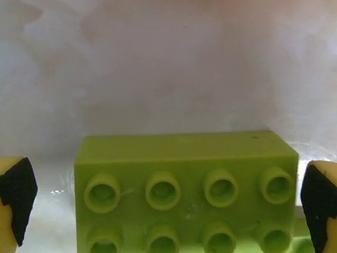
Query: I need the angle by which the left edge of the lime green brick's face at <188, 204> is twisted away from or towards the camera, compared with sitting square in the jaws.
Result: towards the camera by 5 deg
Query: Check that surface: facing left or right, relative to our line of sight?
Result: right
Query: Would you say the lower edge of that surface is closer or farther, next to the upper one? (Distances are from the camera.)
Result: farther
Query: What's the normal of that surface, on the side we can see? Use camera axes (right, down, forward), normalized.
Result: x=0.10, y=0.31, z=-0.95
